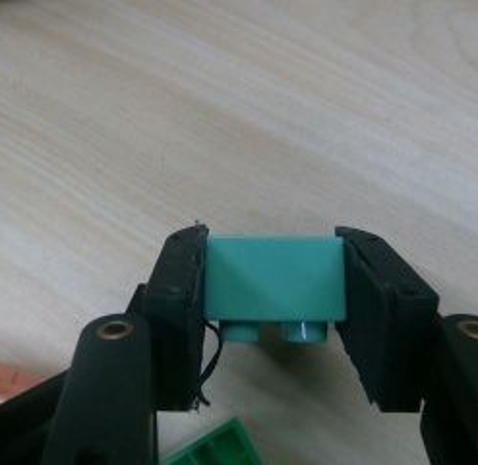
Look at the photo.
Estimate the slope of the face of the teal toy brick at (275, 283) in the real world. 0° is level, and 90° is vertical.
7°
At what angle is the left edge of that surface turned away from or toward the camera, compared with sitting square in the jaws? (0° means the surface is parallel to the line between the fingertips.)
toward by 1°
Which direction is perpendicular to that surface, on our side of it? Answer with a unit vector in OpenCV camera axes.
[0.04, -0.22, -0.97]
